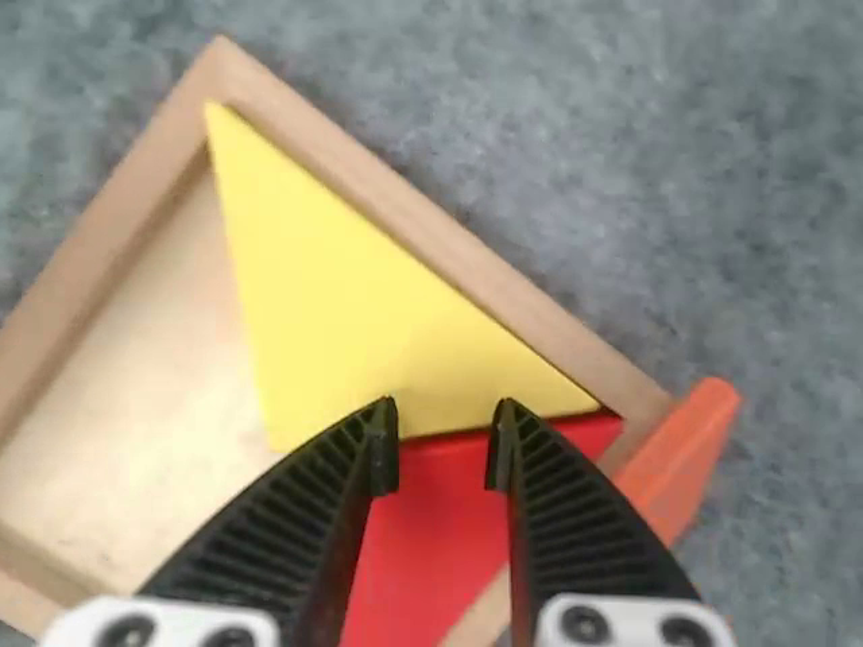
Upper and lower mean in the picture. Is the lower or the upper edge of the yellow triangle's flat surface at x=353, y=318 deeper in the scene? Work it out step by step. Normal (right, down, forward): x=0.02, y=0.23, z=-0.97
Result: lower
